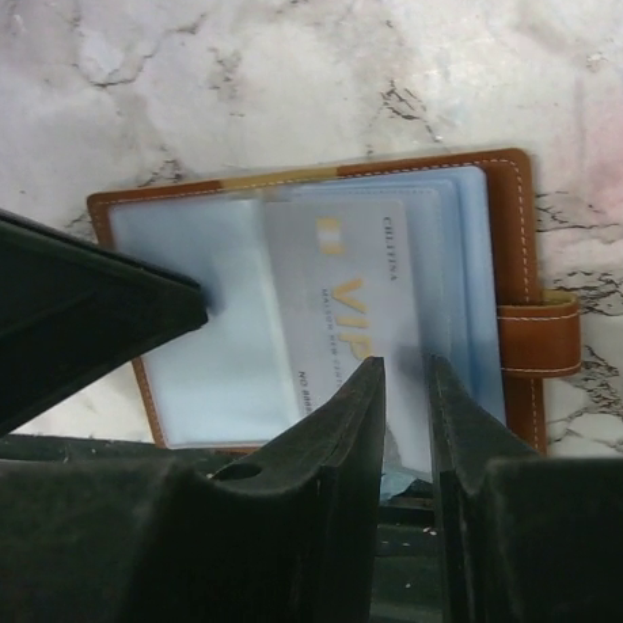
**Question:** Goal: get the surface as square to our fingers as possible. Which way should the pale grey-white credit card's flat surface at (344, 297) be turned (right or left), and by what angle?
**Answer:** Turn it right by 31 degrees.

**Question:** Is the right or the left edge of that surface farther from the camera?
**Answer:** The left edge.

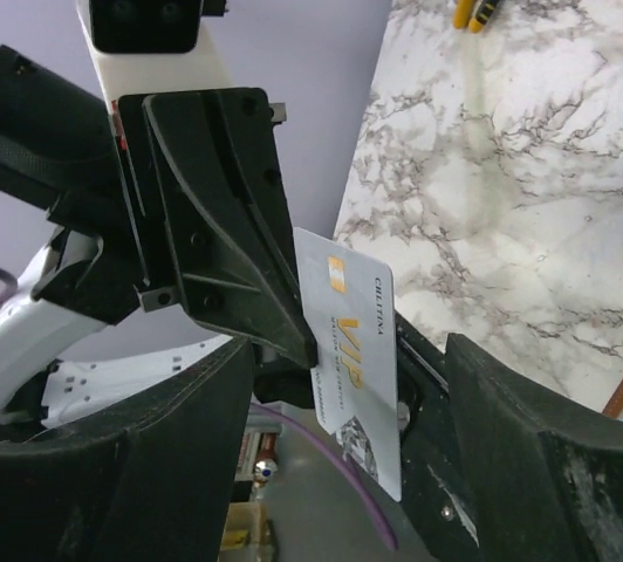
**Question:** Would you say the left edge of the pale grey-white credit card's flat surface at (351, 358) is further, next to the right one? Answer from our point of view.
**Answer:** Yep.

